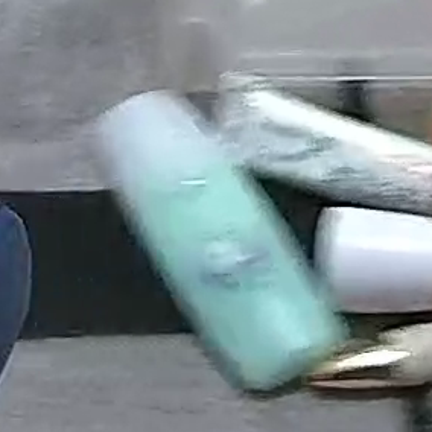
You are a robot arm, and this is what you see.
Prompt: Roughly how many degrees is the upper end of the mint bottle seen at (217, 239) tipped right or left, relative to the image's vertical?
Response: 32° left

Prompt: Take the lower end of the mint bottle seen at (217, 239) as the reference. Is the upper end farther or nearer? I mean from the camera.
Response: Farther

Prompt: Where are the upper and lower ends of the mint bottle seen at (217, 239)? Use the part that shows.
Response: (130, 97) and (307, 379)

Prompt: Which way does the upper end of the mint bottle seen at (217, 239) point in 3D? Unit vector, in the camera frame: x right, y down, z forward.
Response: x=-0.46, y=-0.75, z=0.47

